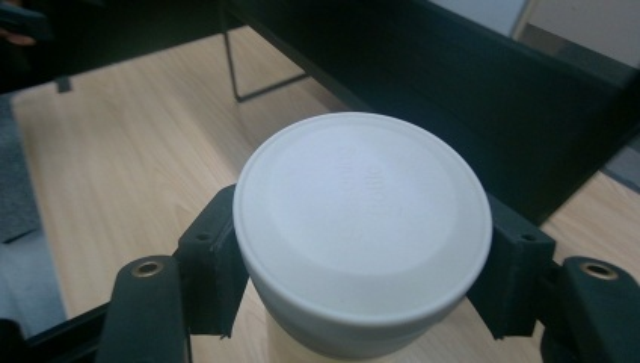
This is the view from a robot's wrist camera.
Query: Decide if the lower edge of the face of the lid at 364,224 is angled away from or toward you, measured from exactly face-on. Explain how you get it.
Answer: Normal (right, down, forward): (0.05, -0.58, -0.81)
Result: Toward
